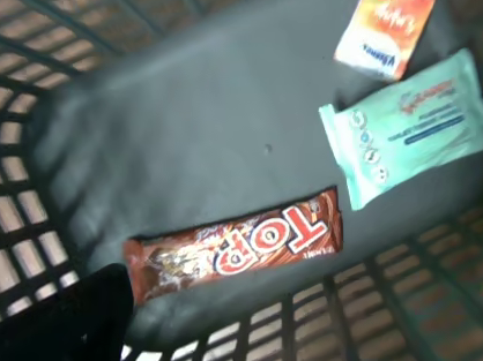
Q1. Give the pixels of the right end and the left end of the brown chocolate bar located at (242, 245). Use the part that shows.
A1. (344, 218) and (127, 275)

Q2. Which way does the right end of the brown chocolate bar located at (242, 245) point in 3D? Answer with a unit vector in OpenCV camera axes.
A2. (0.96, -0.25, -0.16)

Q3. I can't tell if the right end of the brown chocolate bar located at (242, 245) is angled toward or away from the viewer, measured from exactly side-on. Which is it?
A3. toward the viewer

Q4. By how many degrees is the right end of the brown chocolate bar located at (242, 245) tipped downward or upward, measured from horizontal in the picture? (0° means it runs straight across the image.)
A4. 15° upward

